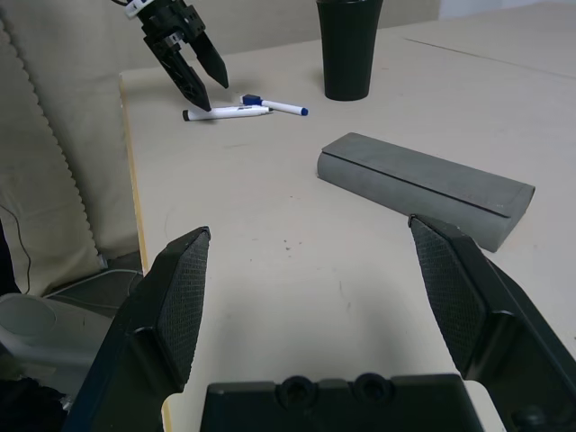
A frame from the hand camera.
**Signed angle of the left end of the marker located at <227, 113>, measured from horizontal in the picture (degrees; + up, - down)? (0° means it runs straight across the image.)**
-5

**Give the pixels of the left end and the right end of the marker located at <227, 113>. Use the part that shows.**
<183, 117> and <271, 108>

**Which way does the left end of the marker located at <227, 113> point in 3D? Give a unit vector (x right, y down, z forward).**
[-0.99, 0.11, -0.09]

